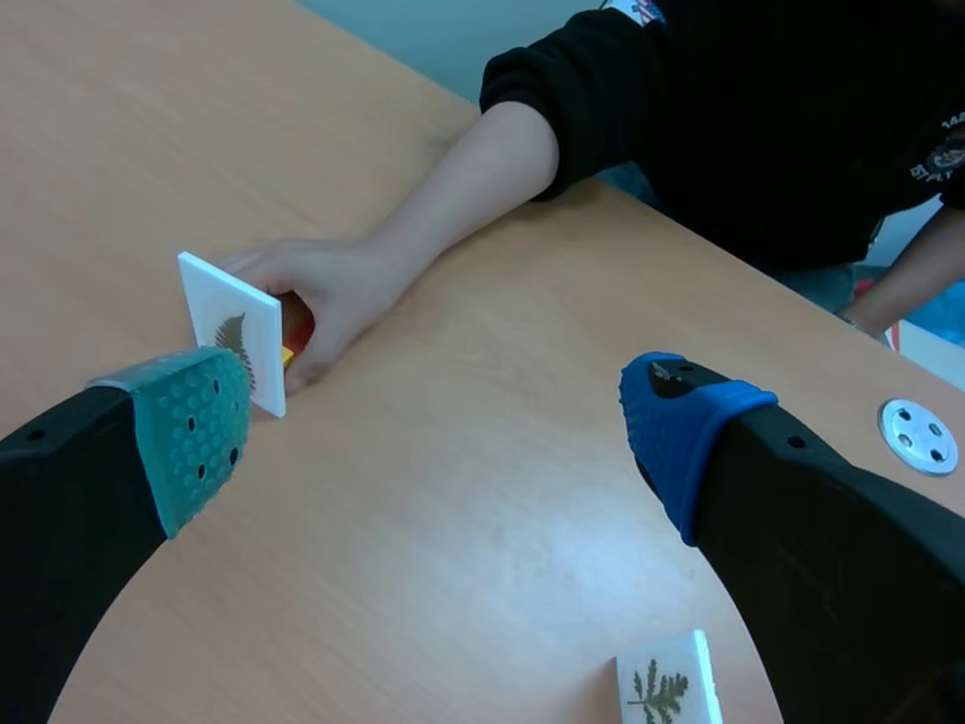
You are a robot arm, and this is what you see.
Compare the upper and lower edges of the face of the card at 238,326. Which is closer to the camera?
the upper edge

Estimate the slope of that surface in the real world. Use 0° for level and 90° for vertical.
85 degrees

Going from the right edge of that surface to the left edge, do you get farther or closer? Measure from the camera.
farther

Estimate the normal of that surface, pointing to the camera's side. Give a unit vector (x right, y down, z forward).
(-0.39, 0.64, -0.66)

